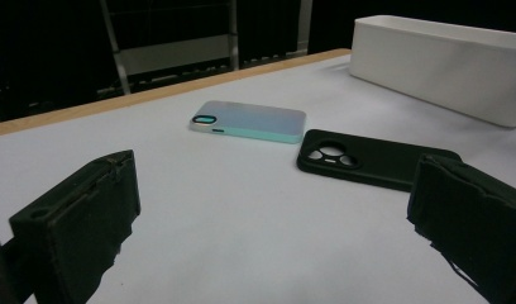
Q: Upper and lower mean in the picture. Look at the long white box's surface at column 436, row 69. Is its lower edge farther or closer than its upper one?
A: Farther.
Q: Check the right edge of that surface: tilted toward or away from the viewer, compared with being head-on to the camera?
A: Toward.
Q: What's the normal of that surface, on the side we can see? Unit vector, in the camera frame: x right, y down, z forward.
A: x=-0.79, y=0.37, z=-0.48
